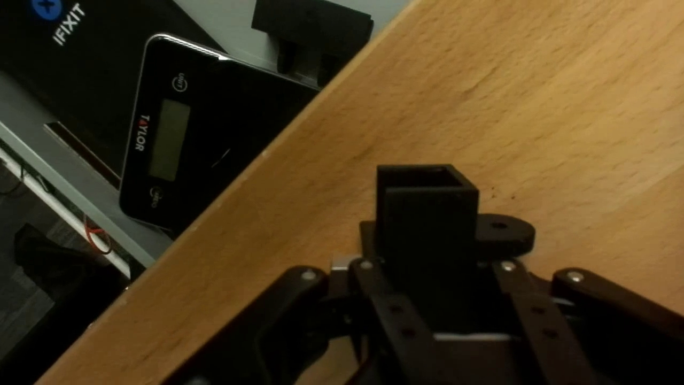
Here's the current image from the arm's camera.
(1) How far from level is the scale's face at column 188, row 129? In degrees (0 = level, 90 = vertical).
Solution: 3 deg
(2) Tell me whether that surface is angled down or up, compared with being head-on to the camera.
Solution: down
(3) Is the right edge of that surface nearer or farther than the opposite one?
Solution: nearer
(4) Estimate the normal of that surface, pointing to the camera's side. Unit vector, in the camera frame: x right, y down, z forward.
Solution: (-0.10, 0.29, -0.95)
